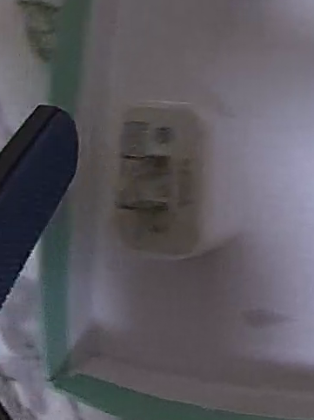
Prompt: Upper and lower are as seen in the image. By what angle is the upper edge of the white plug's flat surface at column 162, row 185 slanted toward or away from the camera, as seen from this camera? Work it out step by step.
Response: Normal (right, down, forward): (-0.39, 0.10, -0.91)
Result: Toward the camera by 3 degrees

